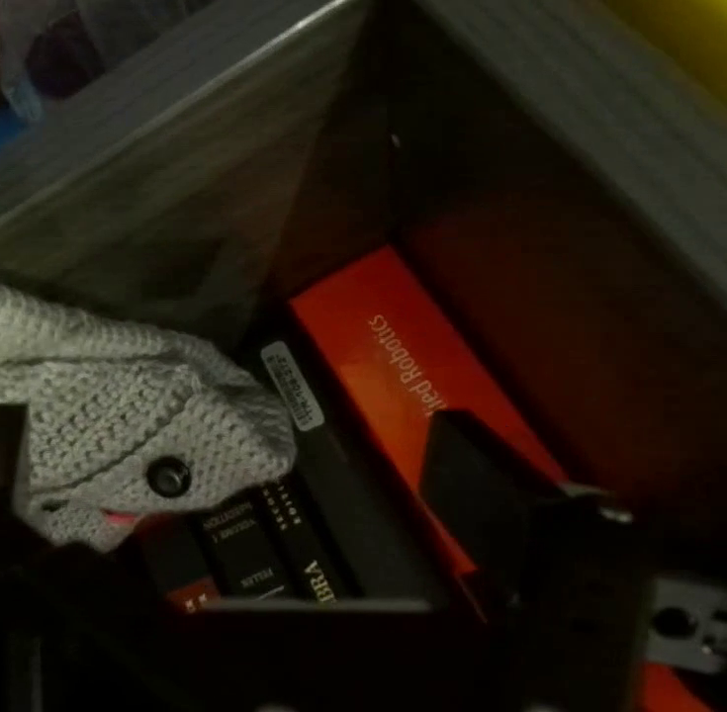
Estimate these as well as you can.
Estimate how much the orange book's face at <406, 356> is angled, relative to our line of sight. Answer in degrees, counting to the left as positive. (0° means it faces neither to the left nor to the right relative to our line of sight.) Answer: 1
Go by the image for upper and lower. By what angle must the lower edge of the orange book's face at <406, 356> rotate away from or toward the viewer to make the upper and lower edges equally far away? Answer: Turn it 19° away from the viewer
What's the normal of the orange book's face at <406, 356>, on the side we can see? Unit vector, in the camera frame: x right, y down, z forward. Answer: [-0.06, -0.32, -0.95]
